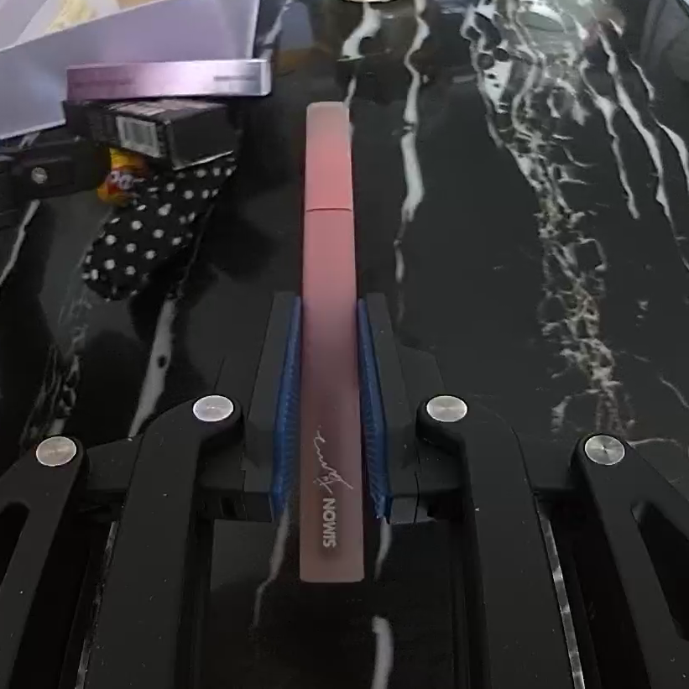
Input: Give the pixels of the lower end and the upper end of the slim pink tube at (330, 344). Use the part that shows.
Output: (332, 582) and (327, 102)
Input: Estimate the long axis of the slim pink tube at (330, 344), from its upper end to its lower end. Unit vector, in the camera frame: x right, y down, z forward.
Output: [0.02, 0.95, -0.30]
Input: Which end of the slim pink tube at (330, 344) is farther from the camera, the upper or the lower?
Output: the upper end
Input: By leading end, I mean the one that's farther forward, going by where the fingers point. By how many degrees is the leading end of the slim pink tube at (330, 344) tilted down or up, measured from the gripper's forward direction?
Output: 38 deg up
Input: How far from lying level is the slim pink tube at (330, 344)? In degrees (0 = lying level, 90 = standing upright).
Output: 6 deg
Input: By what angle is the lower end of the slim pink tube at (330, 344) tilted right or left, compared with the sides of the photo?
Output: 1 deg right
